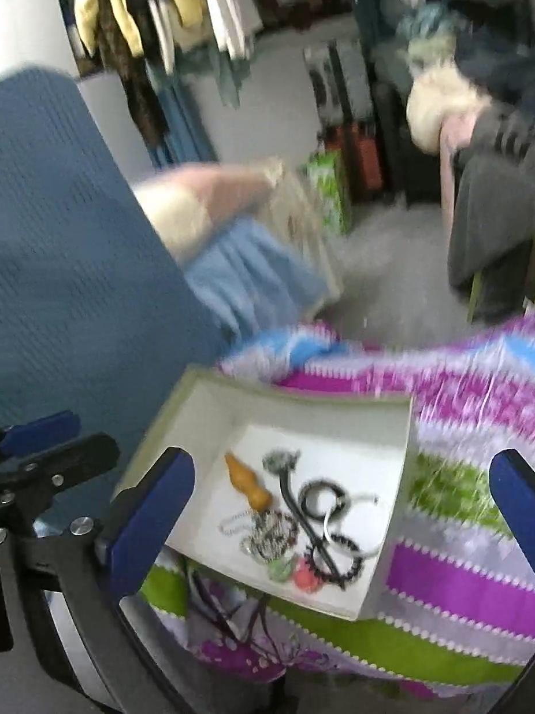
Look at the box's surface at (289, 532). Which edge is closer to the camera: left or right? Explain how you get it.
Normal (right, down, forward): x=-0.37, y=-0.65, z=-0.66
Result: right
